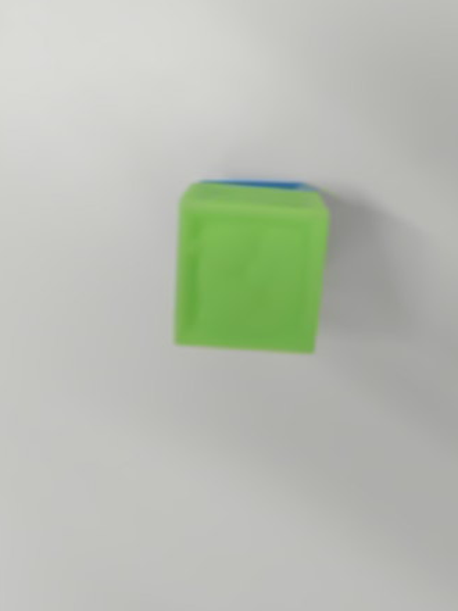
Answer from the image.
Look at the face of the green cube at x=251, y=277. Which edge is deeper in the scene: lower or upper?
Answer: the lower edge
